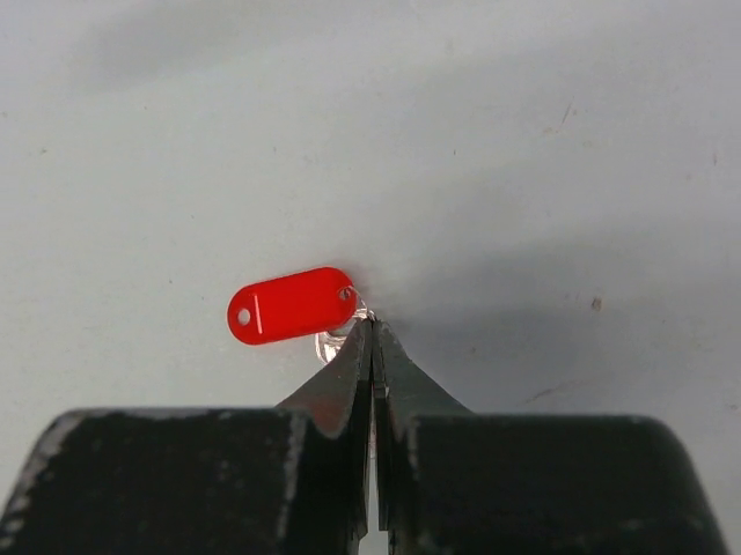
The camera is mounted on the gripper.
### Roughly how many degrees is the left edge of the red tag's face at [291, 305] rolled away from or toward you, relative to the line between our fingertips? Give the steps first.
Normal (right, down, forward): x=-0.11, y=-0.16, z=-0.98
Line between the fingertips: x=1.00, y=-0.01, z=-0.02
Result: 5 degrees away.

